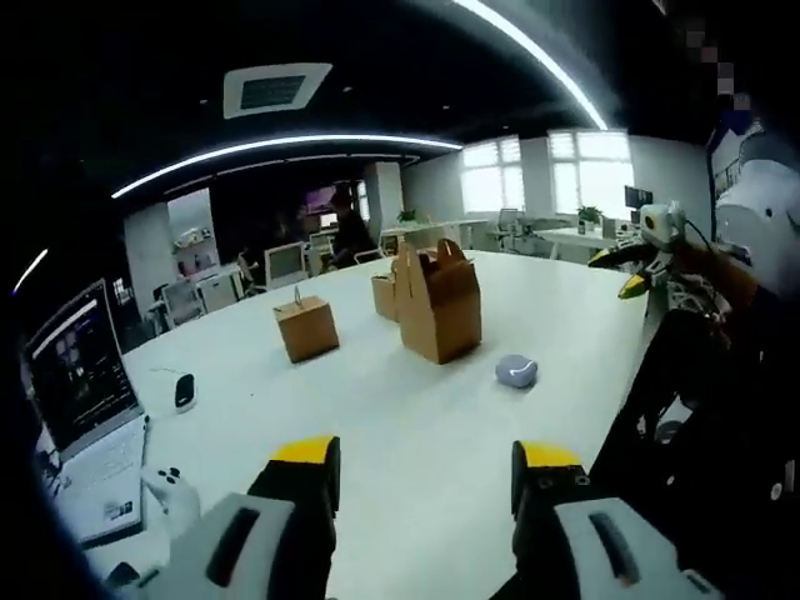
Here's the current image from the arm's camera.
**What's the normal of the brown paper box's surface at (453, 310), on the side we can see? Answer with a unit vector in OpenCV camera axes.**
x=0.52, y=0.15, z=-0.84

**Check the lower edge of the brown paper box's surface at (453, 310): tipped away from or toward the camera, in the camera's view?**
Away.

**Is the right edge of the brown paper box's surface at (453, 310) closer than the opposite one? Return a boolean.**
False

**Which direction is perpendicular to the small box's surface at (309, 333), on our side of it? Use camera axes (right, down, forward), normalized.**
x=0.55, y=0.18, z=-0.82

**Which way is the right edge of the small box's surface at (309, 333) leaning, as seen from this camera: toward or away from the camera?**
Away.

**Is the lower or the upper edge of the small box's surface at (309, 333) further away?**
Lower.

